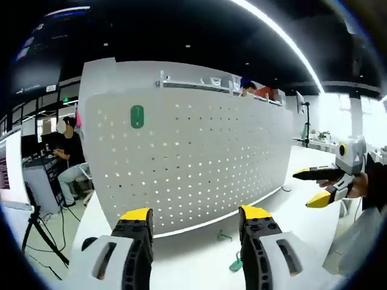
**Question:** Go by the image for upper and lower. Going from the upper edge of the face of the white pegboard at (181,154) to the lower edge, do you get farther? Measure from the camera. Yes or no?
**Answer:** Yes.

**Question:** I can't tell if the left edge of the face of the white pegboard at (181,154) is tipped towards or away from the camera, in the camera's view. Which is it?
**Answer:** Towards.

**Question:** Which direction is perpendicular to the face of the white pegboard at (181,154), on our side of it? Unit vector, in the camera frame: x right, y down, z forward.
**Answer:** (0.39, 0.16, -0.91)

